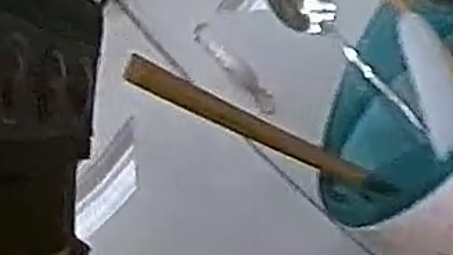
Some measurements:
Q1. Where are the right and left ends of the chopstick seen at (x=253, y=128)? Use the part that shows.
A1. (x=384, y=187) and (x=126, y=64)

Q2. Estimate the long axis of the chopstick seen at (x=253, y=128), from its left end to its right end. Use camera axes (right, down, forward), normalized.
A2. [0.91, 0.39, 0.15]

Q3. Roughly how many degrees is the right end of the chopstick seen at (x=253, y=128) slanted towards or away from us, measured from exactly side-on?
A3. Away by 10°.

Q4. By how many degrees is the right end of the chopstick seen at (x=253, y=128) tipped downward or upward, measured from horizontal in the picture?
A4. Down by 25°.

